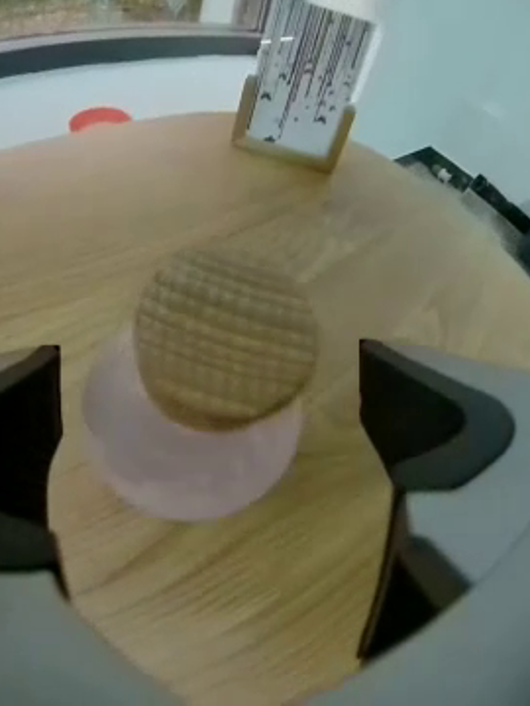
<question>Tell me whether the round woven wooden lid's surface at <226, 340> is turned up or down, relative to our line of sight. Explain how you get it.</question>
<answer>Normal (right, down, forward): [0.26, -0.31, -0.91]
Result: up</answer>
